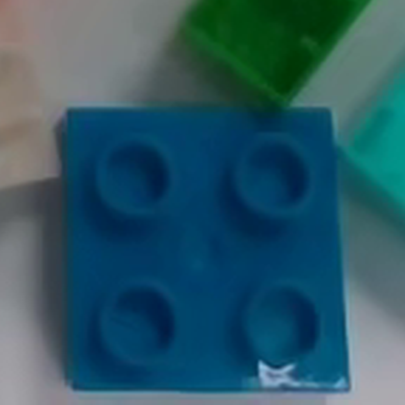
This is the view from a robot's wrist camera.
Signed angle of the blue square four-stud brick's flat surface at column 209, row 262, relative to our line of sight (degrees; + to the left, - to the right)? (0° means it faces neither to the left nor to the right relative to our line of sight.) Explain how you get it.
Normal (right, down, forward): (0.12, -0.04, -0.99)
Result: -7
